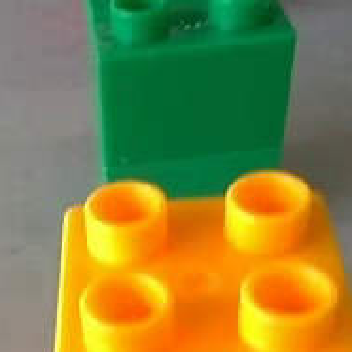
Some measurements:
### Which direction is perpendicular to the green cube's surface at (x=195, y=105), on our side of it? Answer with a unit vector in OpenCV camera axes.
[0.11, 0.59, -0.80]

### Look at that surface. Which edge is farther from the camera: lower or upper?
Lower.

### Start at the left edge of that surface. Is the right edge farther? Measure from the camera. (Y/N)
Y

